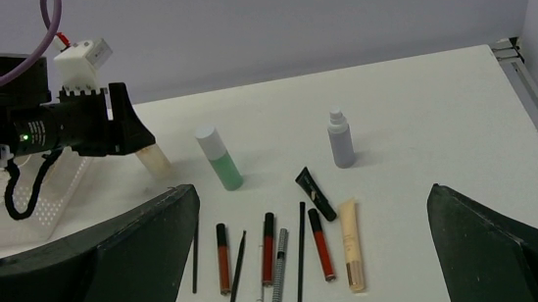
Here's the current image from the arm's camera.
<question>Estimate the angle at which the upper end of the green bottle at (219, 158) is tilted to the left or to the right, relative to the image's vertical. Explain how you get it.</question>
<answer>Ends: upper (201, 126); lower (236, 189)
Result: 29° left</answer>
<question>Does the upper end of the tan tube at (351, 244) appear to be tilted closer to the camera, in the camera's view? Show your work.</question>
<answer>Ends: upper (346, 200); lower (357, 291)
Axis, lower to upper (right, down, forward): x=0.04, y=-0.70, z=0.71
Result: No</answer>
